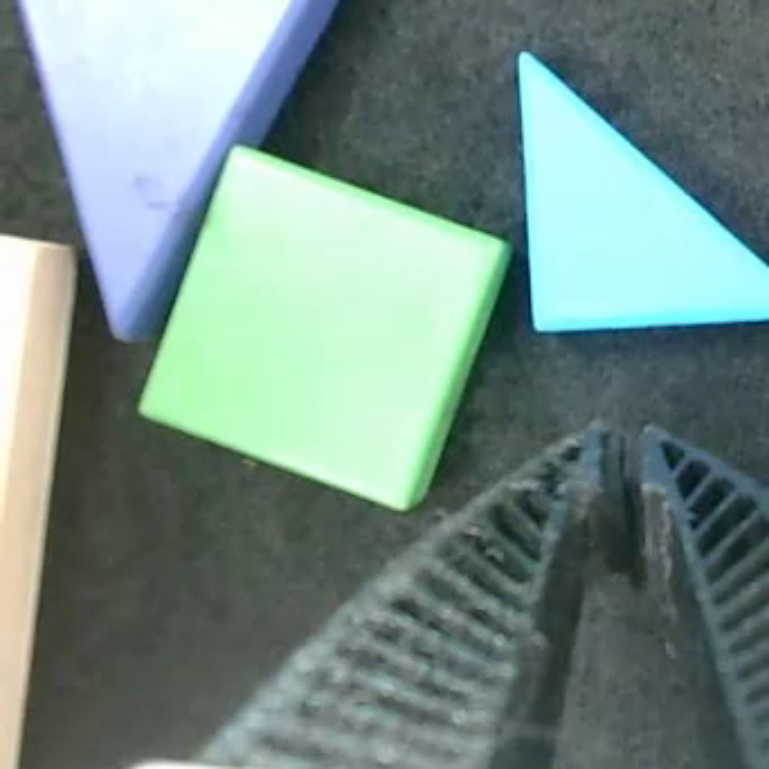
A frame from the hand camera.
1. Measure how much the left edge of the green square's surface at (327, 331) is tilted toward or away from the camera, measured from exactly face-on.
22° away from the camera
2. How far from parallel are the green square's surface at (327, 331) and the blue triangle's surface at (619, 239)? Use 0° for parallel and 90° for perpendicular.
1°
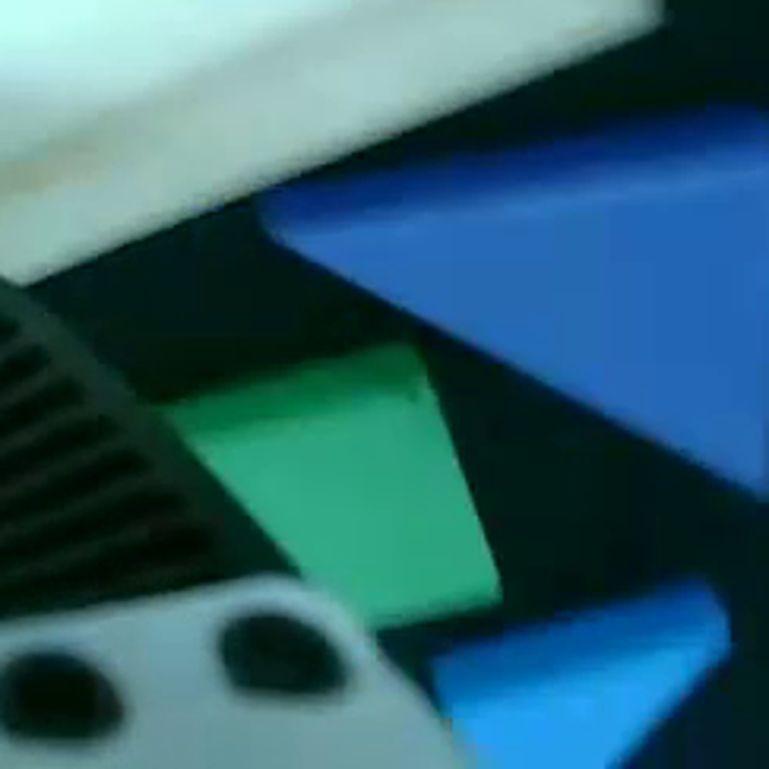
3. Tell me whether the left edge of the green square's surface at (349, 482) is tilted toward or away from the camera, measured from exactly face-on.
Toward the camera
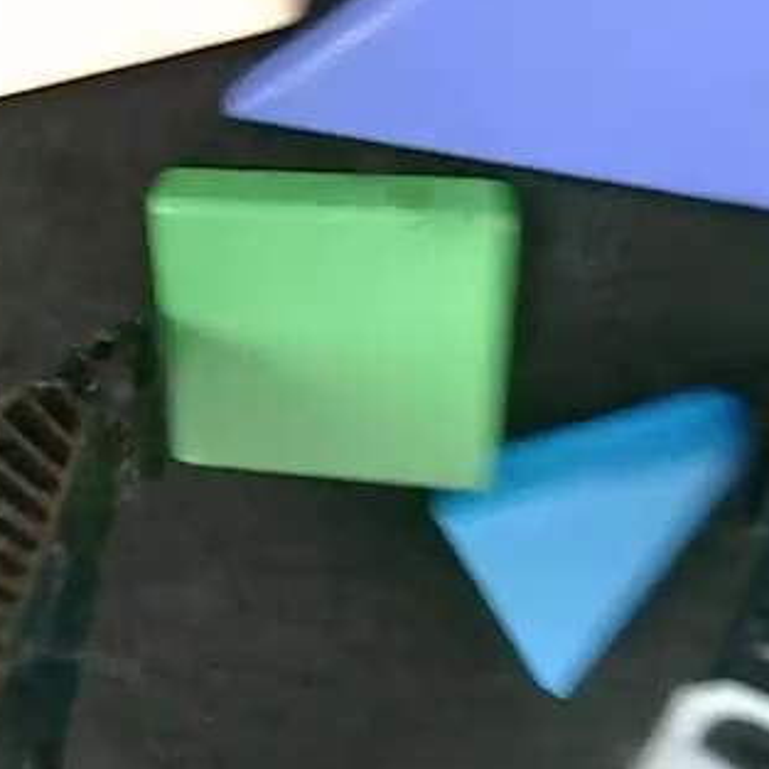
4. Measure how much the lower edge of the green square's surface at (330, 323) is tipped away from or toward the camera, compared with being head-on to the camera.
35° away from the camera
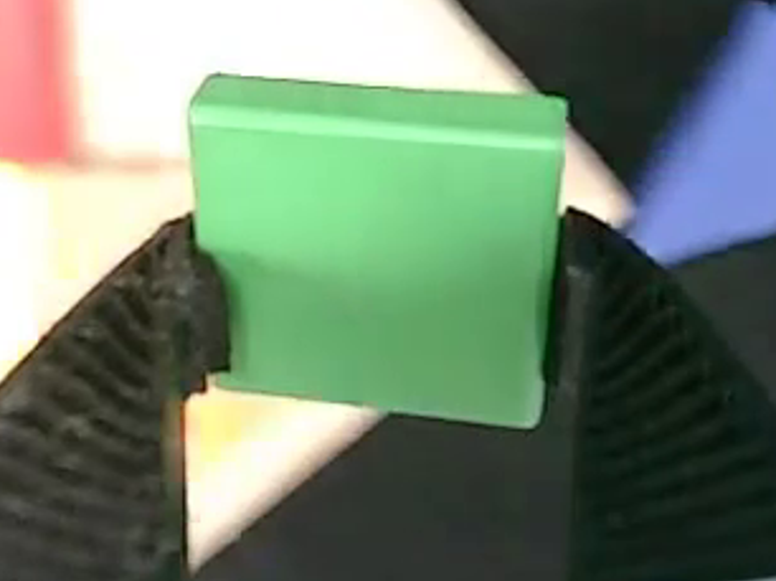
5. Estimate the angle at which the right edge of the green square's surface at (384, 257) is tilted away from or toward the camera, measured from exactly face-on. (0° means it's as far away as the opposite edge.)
8° toward the camera
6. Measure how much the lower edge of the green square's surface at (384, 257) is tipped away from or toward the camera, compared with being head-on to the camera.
32° away from the camera
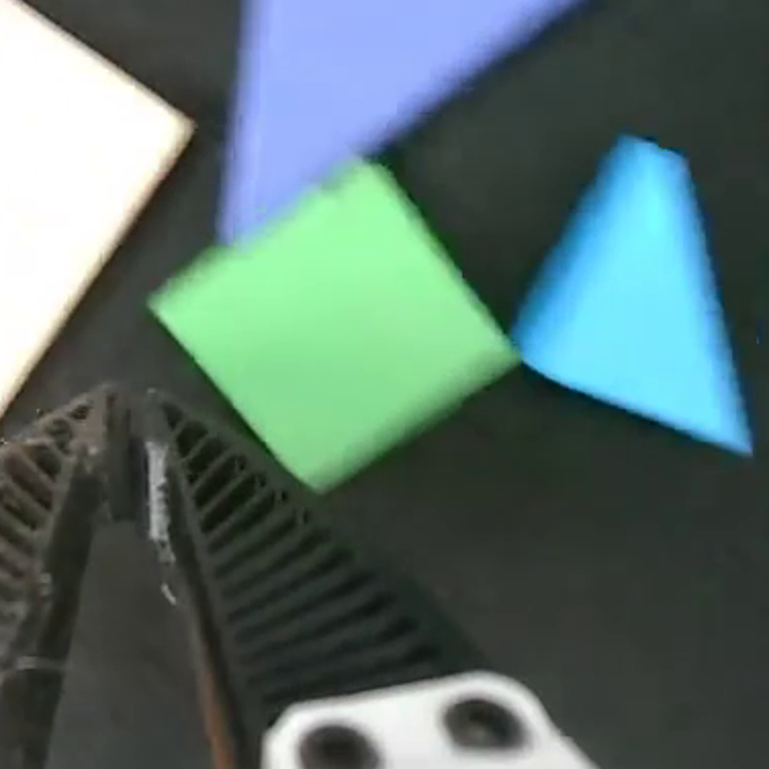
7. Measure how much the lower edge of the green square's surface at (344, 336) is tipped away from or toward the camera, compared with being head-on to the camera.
17° away from the camera
